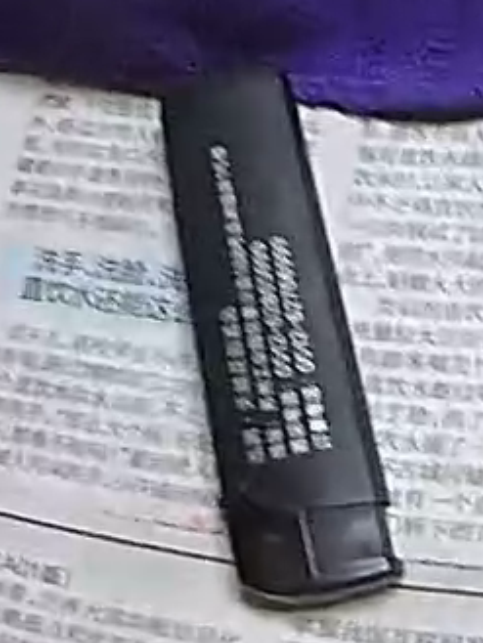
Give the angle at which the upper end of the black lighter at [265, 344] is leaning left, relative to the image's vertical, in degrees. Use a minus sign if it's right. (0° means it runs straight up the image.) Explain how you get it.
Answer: Ends: upper [214, 78]; lower [321, 607]
Result: 11
